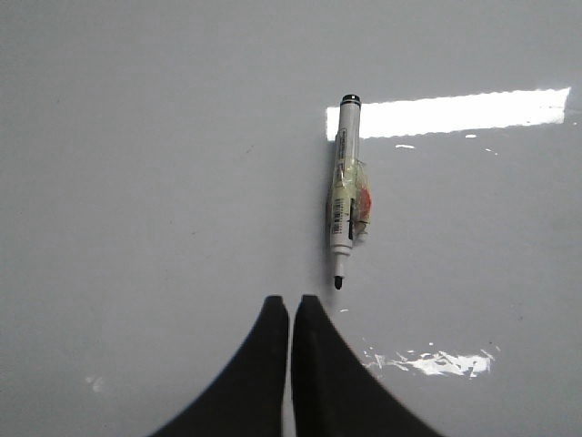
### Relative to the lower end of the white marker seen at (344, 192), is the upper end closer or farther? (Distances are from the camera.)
Farther

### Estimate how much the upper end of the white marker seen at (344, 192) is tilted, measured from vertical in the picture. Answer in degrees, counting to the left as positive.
-4

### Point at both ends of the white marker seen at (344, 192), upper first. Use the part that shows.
(350, 95) and (338, 289)

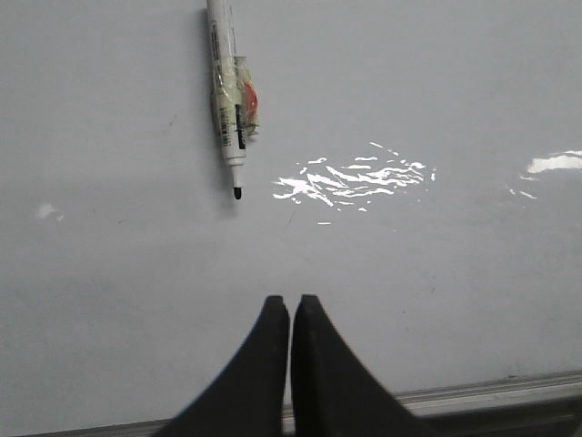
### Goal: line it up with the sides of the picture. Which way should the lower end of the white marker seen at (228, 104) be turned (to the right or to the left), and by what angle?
Turn it to the left by 7 degrees

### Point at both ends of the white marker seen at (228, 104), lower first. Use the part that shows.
(239, 198) and (216, 0)

